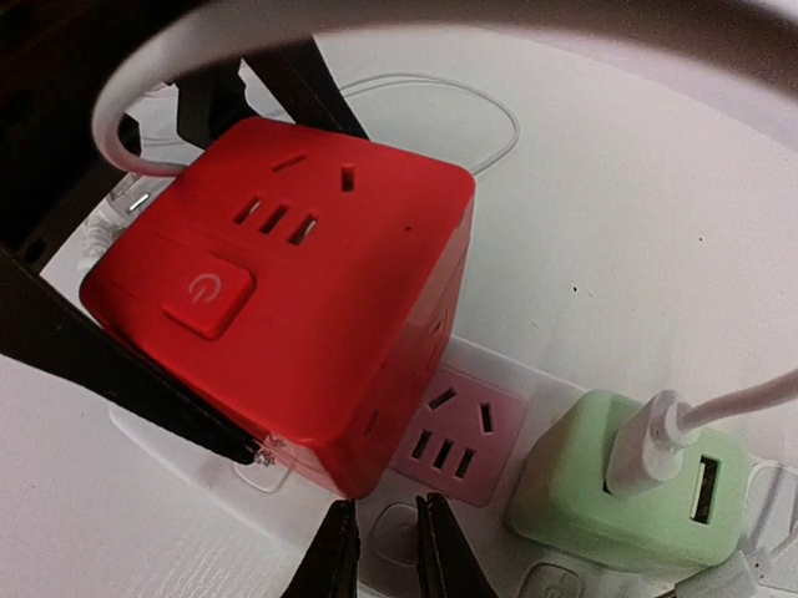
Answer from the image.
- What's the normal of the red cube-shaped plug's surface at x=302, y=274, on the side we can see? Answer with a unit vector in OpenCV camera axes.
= [-0.01, -0.54, -0.84]
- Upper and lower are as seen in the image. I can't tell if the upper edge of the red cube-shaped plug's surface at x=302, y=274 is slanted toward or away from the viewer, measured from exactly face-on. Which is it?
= Away from the viewer
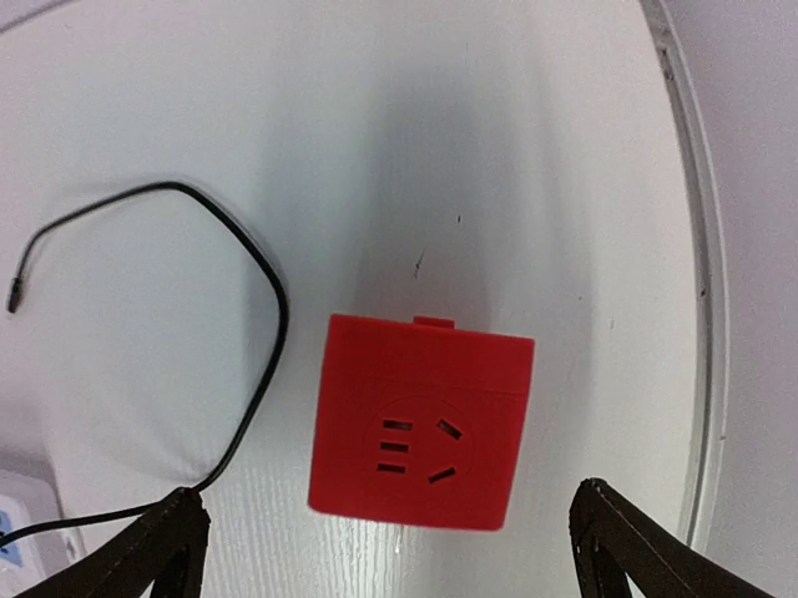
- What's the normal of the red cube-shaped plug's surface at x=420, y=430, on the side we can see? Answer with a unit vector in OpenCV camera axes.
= [0.00, -0.06, -1.00]
